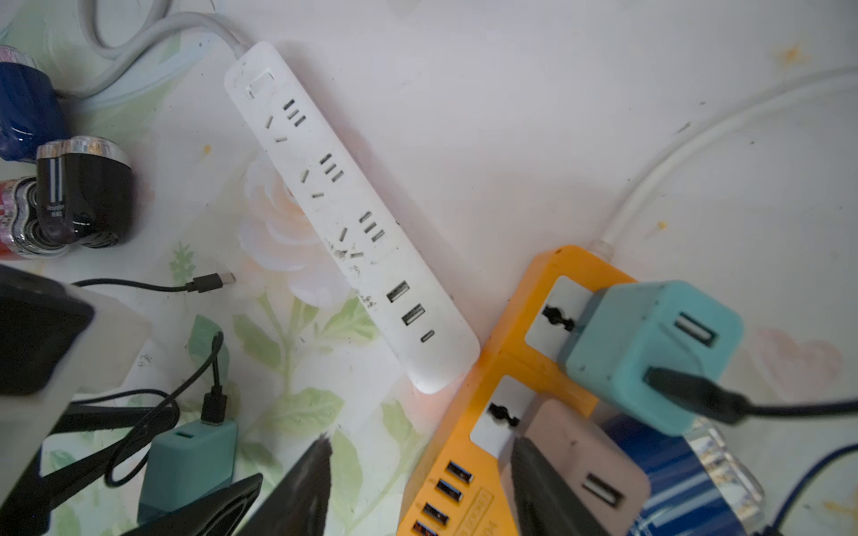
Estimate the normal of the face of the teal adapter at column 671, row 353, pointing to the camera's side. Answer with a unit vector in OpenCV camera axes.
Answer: (-0.06, -0.07, -1.00)
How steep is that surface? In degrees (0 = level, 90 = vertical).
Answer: 6 deg
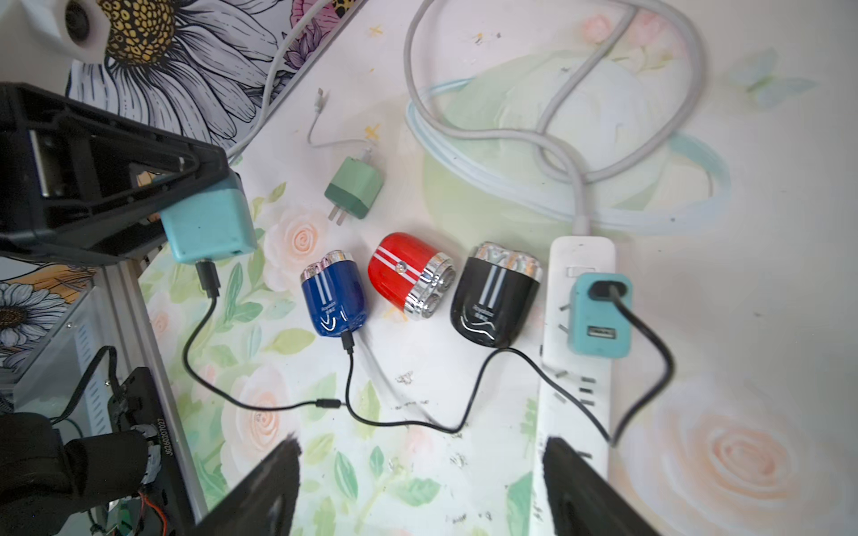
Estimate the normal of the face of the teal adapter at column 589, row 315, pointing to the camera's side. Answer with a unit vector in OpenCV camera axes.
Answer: (-0.33, -0.12, -0.94)
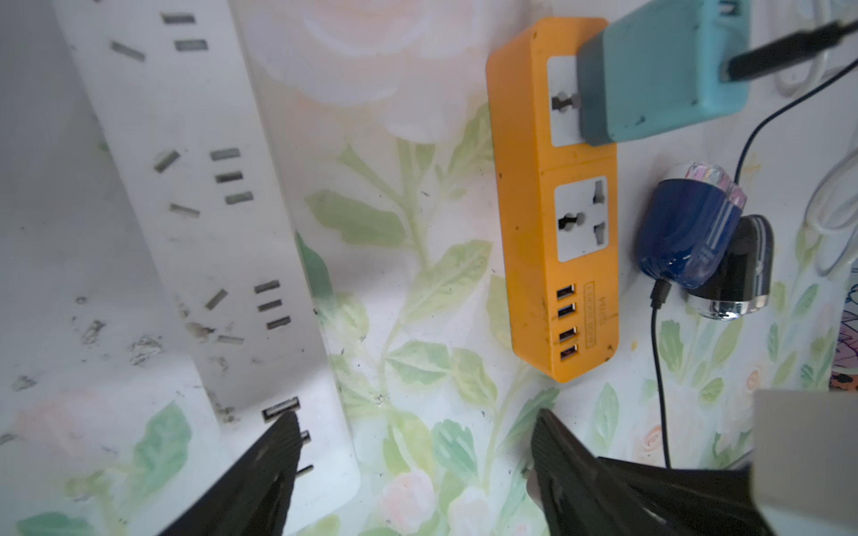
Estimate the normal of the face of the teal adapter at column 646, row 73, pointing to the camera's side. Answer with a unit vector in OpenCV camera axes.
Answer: (-0.92, 0.20, -0.33)
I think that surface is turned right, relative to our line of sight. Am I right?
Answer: No
